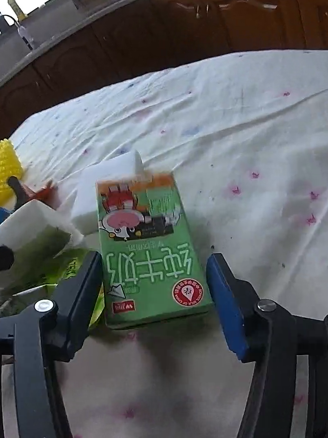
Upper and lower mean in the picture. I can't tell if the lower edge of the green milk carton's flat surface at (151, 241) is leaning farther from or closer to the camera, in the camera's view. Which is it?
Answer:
closer
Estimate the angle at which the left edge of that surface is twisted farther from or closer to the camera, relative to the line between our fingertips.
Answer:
0°
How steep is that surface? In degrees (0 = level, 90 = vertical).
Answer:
25°
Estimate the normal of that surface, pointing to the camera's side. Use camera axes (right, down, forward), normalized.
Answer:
(0.03, -0.66, -0.75)
